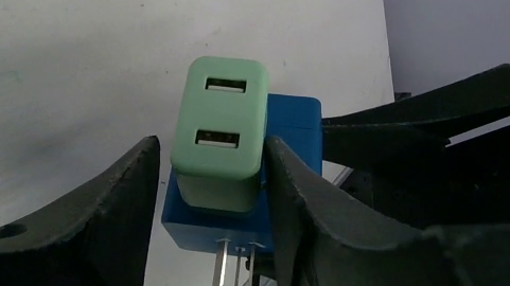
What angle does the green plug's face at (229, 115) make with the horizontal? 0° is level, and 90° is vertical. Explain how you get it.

Normal (right, down, forward): x=-0.01, y=-0.22, z=-0.98
Up: x=0.81, y=0.09, z=-0.58
Result: 57°

